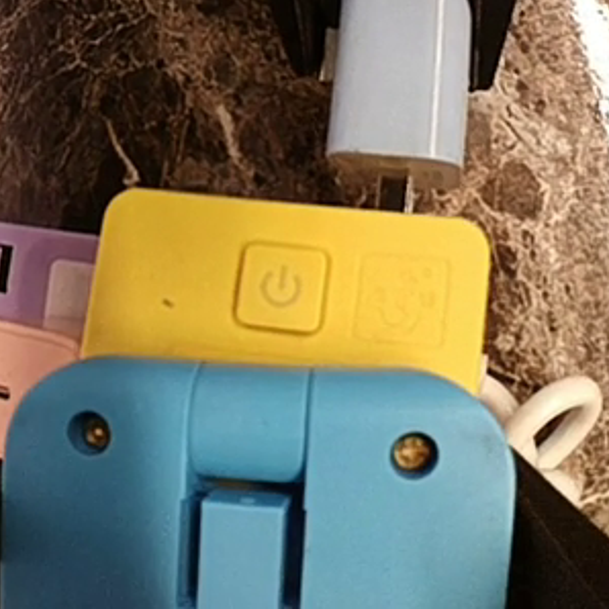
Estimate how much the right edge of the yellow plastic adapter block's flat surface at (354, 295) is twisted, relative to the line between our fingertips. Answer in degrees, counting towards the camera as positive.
9
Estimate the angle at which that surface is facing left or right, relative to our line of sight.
0°.
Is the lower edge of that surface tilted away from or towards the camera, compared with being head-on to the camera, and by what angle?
Towards the camera by 6°.
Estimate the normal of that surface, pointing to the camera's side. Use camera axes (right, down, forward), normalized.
[-0.07, -0.09, -0.99]
